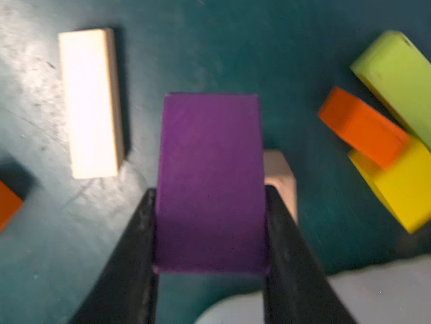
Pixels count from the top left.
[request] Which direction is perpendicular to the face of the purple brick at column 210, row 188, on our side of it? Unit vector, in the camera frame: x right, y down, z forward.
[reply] [0.03, -0.07, -1.00]
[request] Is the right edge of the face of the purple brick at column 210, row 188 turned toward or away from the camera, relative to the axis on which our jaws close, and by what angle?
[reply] 0 deg
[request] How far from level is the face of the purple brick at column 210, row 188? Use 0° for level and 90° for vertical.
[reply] 27 deg
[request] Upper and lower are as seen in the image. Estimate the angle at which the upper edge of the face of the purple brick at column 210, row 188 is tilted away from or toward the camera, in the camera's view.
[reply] 0 deg
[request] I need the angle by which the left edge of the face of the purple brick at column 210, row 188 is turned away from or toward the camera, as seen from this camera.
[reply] Toward the camera by 1 deg
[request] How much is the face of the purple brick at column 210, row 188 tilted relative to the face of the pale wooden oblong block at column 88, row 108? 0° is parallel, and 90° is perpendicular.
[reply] 28 deg
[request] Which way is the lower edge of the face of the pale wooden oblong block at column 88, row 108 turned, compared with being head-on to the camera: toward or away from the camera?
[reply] Away from the camera
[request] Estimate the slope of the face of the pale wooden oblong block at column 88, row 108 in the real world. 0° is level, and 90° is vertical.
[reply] 0 deg
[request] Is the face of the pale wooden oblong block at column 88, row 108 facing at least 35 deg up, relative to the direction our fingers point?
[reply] No
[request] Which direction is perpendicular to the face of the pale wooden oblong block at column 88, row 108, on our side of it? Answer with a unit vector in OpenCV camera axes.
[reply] [0.03, 0.40, -0.92]
